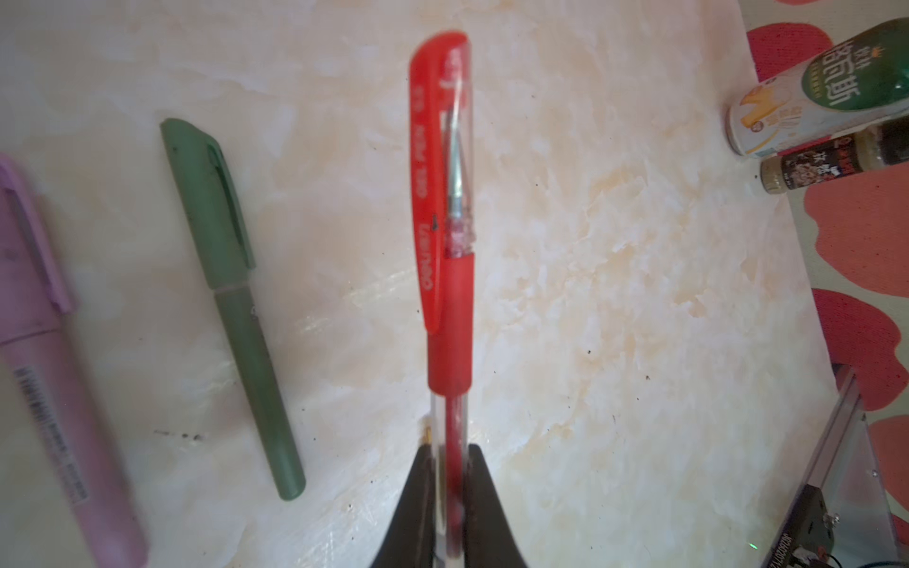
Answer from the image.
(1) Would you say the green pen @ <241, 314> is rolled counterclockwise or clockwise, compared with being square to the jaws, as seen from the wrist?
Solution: CCW
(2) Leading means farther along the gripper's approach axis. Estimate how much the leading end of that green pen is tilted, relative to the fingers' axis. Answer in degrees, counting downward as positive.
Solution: -66
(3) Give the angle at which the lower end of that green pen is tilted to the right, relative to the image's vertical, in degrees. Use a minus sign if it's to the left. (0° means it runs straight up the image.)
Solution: 15
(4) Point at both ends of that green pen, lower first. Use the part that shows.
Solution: <291, 500> and <189, 118>
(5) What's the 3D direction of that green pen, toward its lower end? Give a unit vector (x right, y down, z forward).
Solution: (0.24, 0.97, 0.07)
